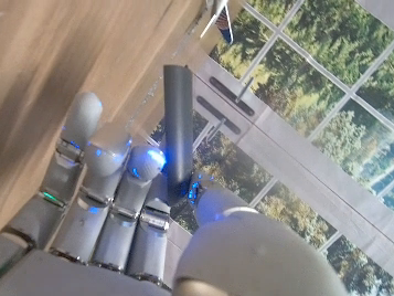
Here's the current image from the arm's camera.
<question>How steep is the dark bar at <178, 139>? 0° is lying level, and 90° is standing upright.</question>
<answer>41 deg</answer>
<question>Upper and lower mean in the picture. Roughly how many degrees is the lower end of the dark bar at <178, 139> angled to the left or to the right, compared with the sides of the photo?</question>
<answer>0 deg</answer>
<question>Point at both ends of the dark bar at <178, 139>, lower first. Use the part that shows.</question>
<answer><178, 204> and <179, 64></answer>
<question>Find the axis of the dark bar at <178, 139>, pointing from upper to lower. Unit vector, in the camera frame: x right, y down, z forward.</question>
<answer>(0.00, 1.00, 0.01)</answer>
